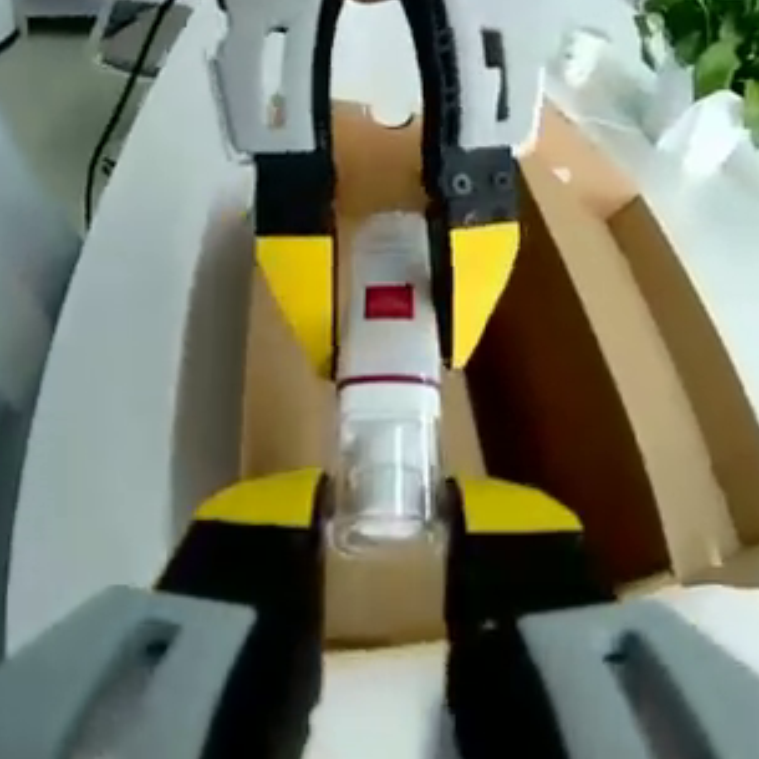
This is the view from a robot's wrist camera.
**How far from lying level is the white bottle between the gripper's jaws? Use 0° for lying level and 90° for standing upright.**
6°

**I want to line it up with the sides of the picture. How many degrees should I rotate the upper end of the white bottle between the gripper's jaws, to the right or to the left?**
0°

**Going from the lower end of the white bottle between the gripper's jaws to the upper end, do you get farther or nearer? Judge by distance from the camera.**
Farther

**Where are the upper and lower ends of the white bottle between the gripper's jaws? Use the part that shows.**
column 389, row 212 and column 392, row 552

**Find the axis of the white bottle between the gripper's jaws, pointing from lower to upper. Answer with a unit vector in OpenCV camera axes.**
(0.01, -0.80, 0.60)

